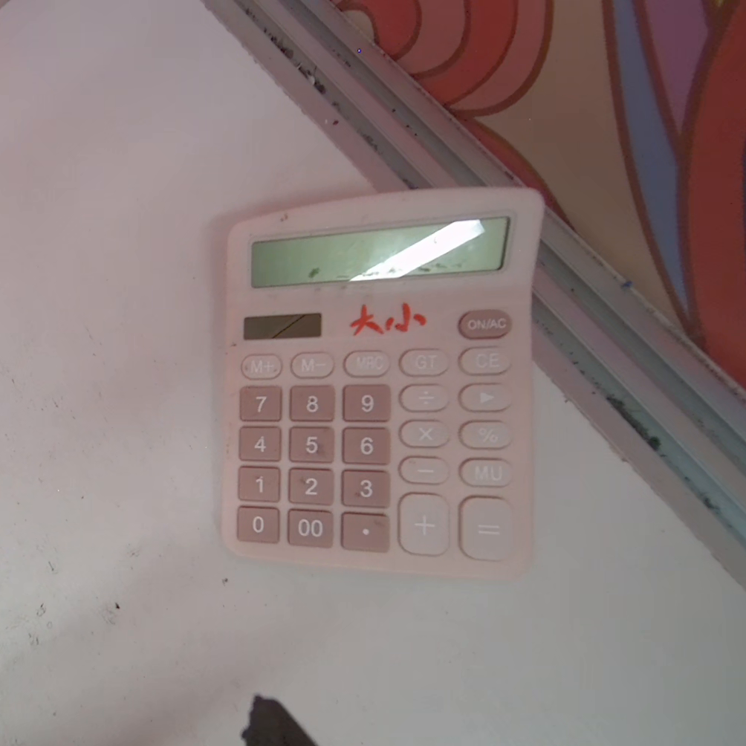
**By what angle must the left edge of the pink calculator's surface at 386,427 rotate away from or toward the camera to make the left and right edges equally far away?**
Turn it 11° away from the camera

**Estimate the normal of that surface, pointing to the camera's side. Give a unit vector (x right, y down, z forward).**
(0.16, -0.19, -0.97)

